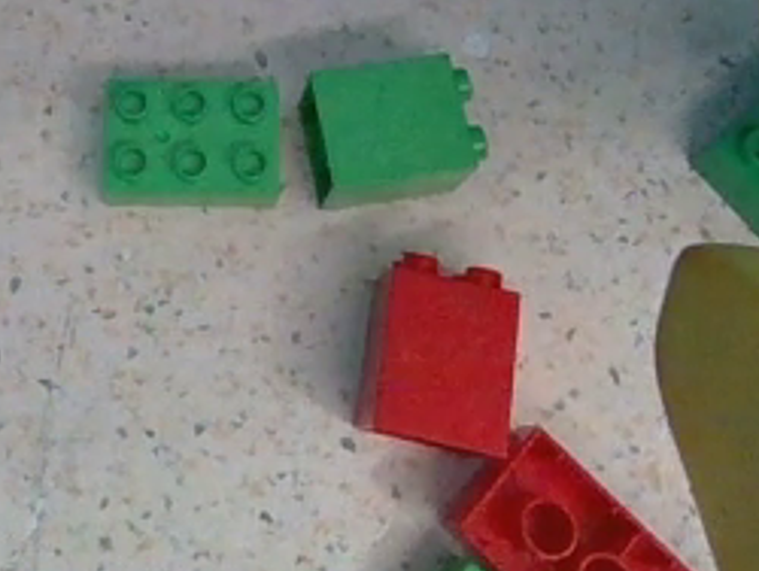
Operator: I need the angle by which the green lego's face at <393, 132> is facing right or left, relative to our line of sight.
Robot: right by 10°
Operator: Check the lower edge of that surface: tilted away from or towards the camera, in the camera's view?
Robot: towards
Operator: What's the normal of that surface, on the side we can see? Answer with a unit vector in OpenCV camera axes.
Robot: (0.16, -0.11, -0.98)
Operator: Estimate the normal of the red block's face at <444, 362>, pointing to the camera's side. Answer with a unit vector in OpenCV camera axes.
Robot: (0.13, -0.06, -0.99)
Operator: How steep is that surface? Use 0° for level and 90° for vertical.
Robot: 4°
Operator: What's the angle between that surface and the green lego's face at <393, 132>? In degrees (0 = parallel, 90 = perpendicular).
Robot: 3°
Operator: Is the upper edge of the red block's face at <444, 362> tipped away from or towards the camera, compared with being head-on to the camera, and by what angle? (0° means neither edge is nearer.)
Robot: 0°
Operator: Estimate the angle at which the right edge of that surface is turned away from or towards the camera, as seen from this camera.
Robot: away by 10°
